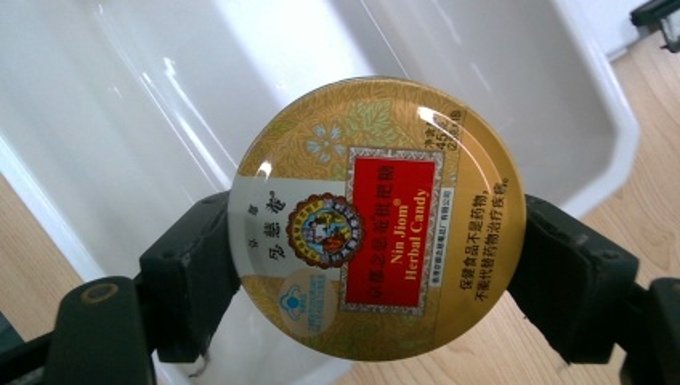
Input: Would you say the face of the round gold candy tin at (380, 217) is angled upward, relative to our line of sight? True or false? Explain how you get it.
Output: Normal (right, down, forward): (-0.03, 0.20, -0.98)
Result: false
